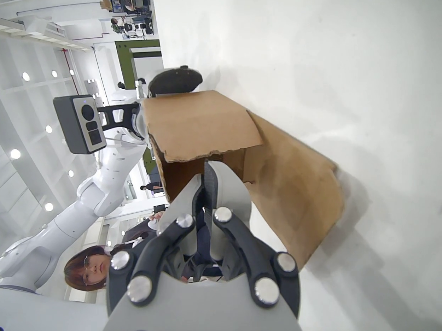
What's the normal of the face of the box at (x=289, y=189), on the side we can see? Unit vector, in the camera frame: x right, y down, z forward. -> (-0.93, 0.17, -0.32)
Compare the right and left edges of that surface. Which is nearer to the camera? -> the right edge
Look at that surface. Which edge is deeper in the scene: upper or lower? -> the lower edge
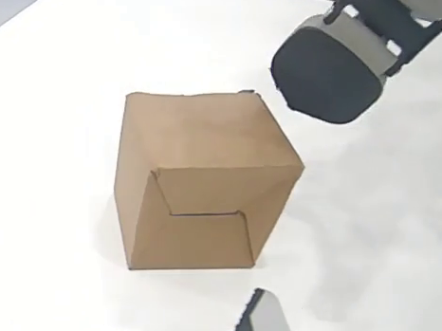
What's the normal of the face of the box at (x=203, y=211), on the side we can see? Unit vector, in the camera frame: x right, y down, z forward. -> (0.26, 0.59, -0.76)
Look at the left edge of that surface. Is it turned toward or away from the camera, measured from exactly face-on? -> toward the camera
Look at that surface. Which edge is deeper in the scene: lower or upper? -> the lower edge
